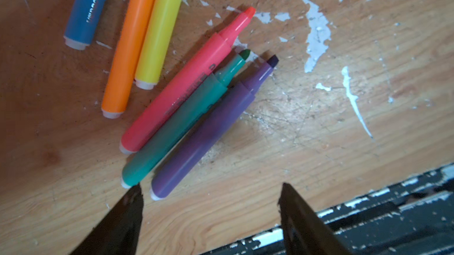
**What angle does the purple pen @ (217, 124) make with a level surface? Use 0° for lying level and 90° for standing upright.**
0°

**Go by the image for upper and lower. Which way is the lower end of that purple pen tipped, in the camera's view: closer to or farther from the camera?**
farther

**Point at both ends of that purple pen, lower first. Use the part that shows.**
(152, 198) and (277, 57)

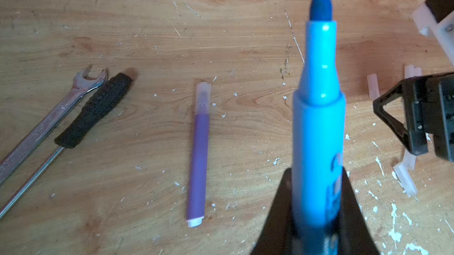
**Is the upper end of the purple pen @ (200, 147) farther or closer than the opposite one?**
farther

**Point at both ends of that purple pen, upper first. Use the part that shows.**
(203, 82) and (196, 226)

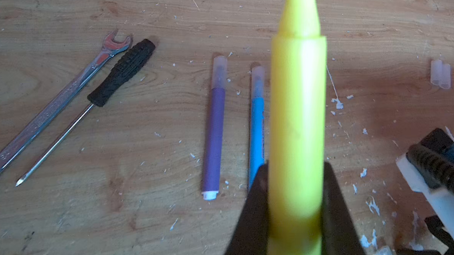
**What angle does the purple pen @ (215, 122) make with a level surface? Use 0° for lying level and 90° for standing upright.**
0°

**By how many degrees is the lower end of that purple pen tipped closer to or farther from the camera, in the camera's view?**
closer by 14°

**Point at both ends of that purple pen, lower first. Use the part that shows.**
(210, 200) and (220, 55)

